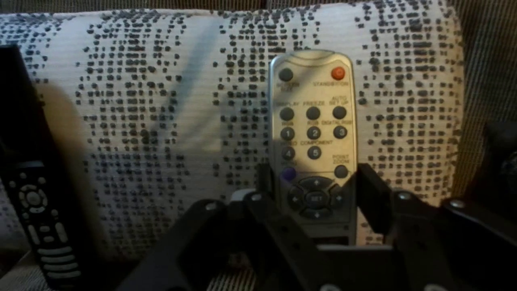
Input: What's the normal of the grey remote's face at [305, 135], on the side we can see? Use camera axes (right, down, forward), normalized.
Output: [-0.01, 0.00, -1.00]
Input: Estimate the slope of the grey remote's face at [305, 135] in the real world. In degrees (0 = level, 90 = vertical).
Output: 8 degrees
